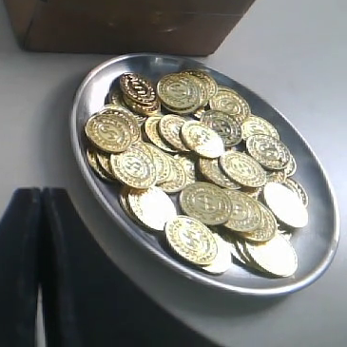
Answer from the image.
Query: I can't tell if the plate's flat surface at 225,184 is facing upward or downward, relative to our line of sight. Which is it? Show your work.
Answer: Normal (right, down, forward): (0.45, -0.56, -0.70)
Result: Up.
